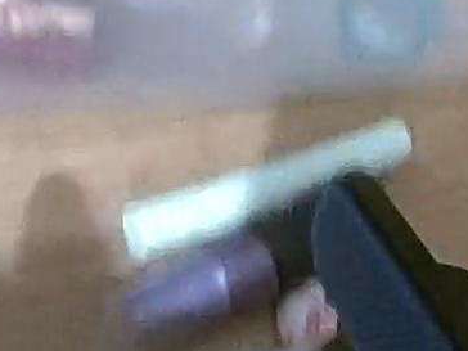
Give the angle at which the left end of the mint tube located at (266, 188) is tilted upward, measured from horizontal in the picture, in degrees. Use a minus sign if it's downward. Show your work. Ends: left (121, 242); right (408, 127)
Result: -22
